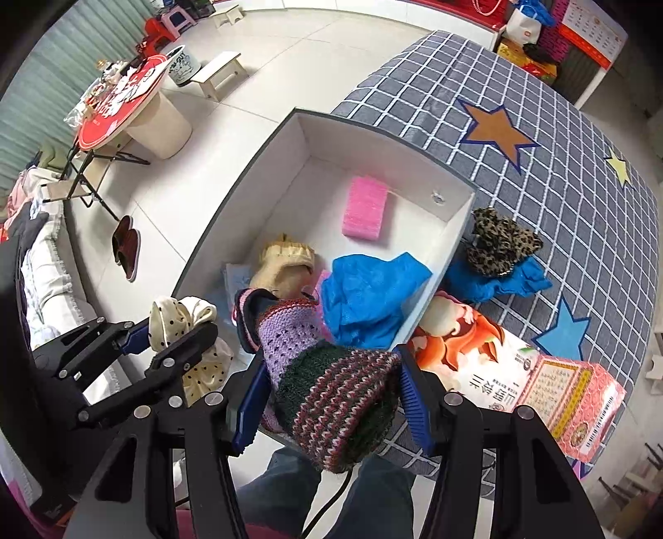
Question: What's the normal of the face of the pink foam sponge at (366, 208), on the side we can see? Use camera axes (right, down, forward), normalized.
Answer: [-0.11, -0.15, -0.98]

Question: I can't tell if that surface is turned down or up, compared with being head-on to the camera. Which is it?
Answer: Up.

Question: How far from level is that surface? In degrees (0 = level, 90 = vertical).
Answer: 1 degree.

